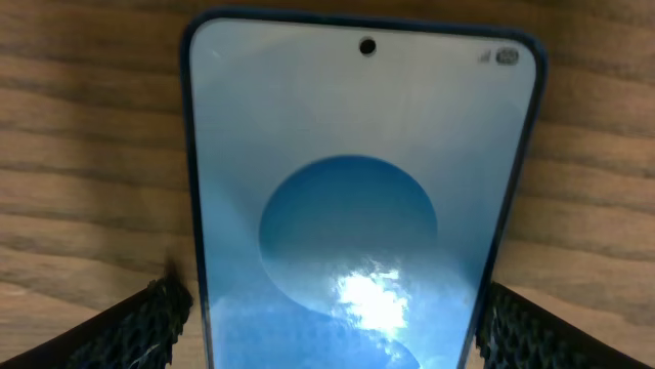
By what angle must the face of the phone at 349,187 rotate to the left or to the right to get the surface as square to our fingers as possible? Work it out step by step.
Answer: Normal (right, down, forward): [0.02, 0.34, -0.94]
Fingers: [0.01, -0.44, 0.90]
Result: turn it 1° left
